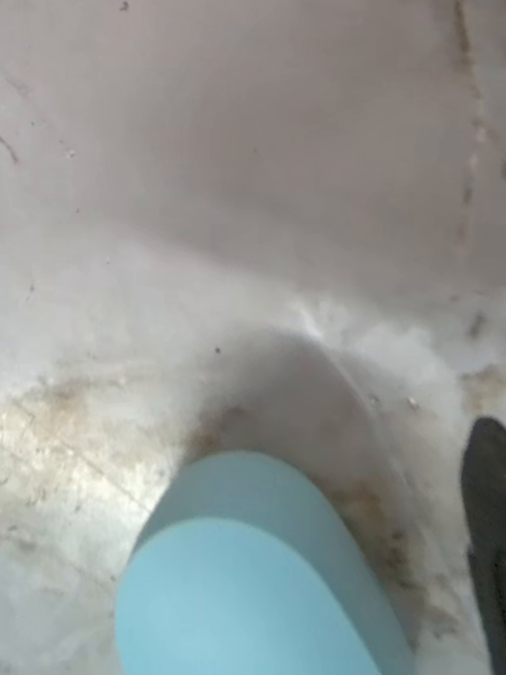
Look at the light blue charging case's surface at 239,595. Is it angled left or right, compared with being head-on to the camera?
left
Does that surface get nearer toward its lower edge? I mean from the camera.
nope
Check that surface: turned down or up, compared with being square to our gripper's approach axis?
up
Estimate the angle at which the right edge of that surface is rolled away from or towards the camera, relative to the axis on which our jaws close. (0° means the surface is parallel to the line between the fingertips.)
towards by 13 degrees
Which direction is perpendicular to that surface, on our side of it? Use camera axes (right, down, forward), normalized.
(-0.18, 0.38, -0.91)
